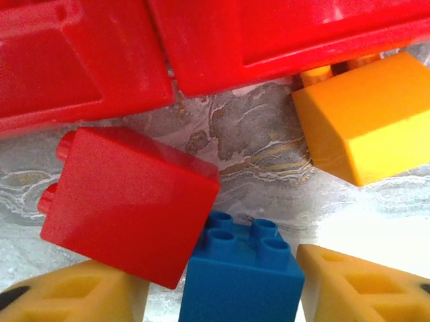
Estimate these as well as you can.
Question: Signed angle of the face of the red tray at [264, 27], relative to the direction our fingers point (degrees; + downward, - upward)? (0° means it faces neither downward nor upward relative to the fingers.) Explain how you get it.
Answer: Normal (right, down, forward): [0.21, 0.74, -0.64]
Fingers: [0.02, -0.43, 0.90]
Result: 24

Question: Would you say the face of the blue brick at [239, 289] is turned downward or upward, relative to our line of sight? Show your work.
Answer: Normal (right, down, forward): [-0.02, 0.12, -0.99]
Result: down

